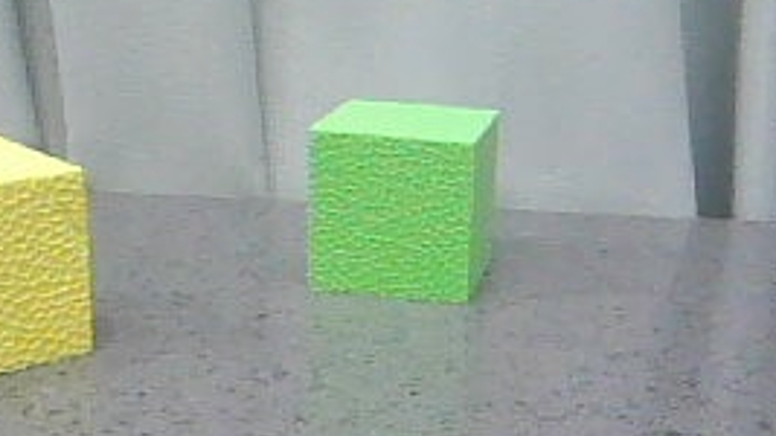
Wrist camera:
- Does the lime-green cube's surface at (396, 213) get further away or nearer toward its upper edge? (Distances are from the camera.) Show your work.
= Normal (right, down, forward): [-0.21, 0.31, -0.93]
Result: nearer
